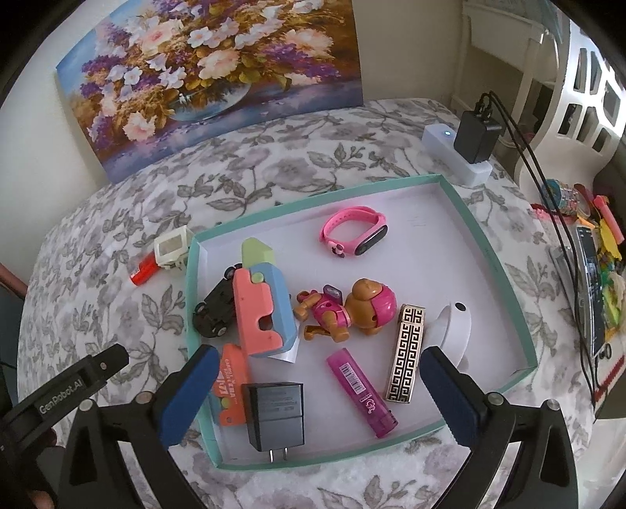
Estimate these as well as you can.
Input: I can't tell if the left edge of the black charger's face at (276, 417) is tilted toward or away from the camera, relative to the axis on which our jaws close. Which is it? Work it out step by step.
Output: Normal (right, down, forward): x=0.41, y=-0.39, z=-0.82
Line between the fingertips: x=1.00, y=0.00, z=-0.02
Result: Toward
